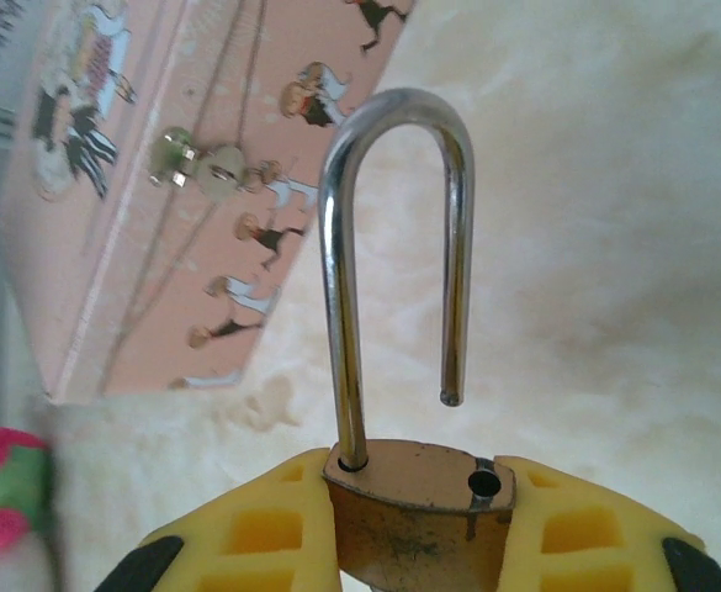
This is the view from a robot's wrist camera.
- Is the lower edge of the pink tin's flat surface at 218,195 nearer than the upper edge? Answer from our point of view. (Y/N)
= N
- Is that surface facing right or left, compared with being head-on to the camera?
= right
